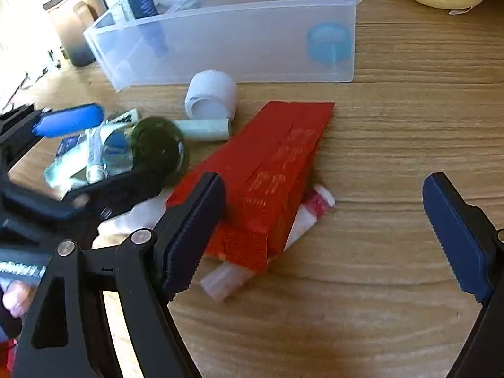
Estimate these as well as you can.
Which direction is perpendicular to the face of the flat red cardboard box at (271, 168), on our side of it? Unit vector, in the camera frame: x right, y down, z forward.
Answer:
(-0.14, -0.76, -0.64)
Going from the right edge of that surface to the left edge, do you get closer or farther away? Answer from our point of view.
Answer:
Farther away
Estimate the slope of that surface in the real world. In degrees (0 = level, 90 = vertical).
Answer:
20°
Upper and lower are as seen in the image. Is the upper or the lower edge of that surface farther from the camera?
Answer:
Upper
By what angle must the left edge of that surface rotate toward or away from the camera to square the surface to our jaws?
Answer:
Turn it toward the camera by 1°
